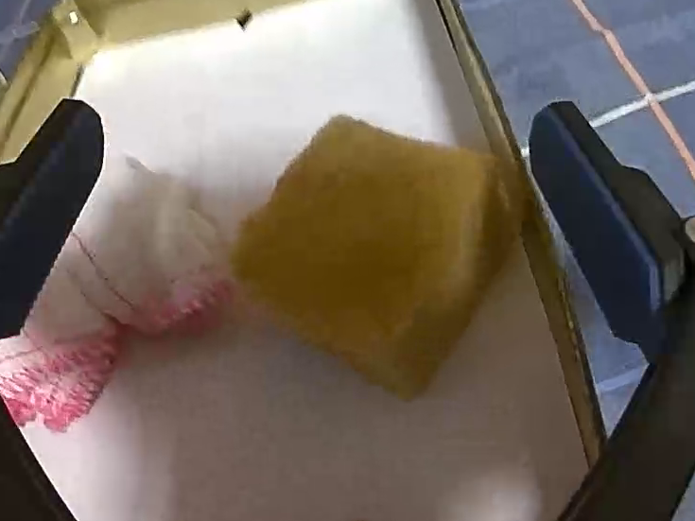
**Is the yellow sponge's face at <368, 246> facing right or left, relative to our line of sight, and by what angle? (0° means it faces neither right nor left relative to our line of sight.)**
16° left

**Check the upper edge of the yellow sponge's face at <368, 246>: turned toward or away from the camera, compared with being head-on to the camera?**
away from the camera

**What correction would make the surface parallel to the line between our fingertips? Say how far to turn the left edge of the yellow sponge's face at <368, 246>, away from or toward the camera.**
turn it 19° toward the camera

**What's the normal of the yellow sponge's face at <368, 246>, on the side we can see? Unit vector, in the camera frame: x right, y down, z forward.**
(-0.28, -0.43, -0.86)

